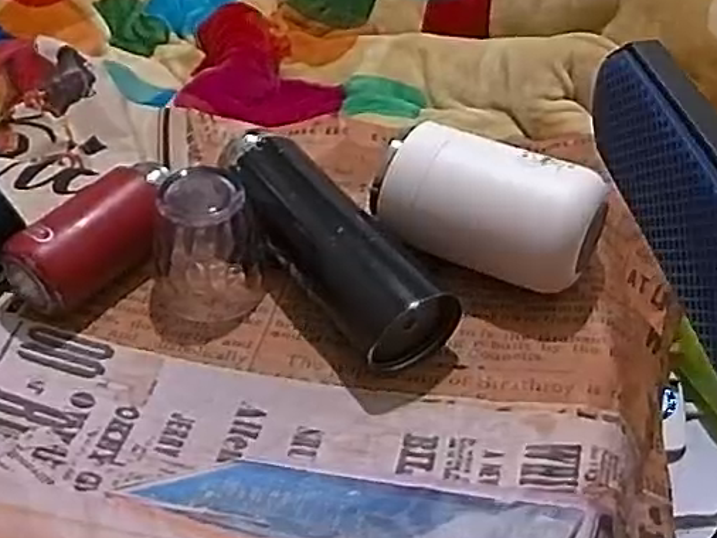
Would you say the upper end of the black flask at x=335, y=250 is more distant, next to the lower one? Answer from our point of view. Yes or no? yes
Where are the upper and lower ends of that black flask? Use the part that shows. x=242, y=138 and x=430, y=358
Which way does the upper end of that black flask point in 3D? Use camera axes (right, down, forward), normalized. [-0.53, -0.64, 0.56]
